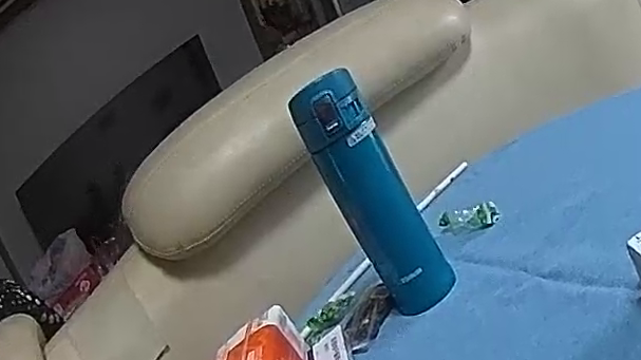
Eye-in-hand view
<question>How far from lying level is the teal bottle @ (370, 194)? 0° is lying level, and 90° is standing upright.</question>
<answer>89 degrees</answer>
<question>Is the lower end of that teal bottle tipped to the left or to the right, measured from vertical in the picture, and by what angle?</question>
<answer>27 degrees to the right</answer>
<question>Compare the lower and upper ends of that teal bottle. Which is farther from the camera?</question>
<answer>the lower end</answer>
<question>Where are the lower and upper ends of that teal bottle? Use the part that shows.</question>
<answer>(434, 306) and (315, 79)</answer>
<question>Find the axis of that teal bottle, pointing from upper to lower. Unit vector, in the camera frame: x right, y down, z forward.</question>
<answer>[0.51, 0.83, 0.22]</answer>
